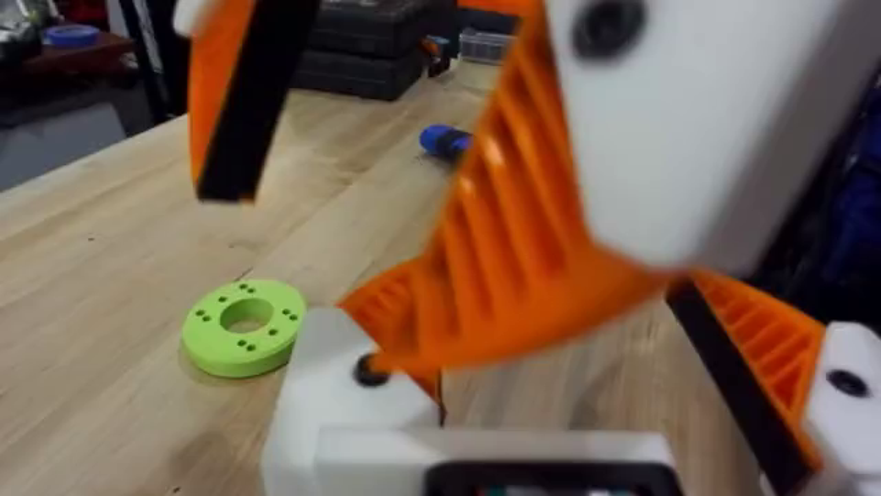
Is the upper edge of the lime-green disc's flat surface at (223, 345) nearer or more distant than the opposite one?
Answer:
more distant
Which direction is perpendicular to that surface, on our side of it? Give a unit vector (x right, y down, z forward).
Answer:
[0.04, -0.81, -0.59]
